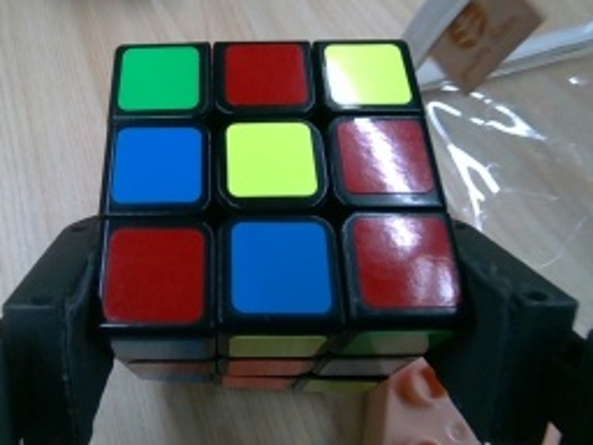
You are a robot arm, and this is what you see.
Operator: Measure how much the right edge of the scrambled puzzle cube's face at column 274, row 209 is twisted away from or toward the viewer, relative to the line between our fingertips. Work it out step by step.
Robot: Normal (right, down, forward): (0.11, -0.43, -0.90)
Line between the fingertips: (0.99, 0.00, 0.16)
Result: 2 deg toward the viewer
